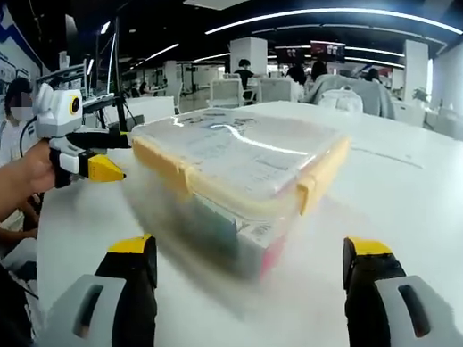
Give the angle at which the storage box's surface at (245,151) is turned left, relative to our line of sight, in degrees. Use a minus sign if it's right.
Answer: 1
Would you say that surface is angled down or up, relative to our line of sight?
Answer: up
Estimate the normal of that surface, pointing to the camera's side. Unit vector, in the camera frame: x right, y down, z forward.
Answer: x=-0.05, y=-0.86, z=-0.51
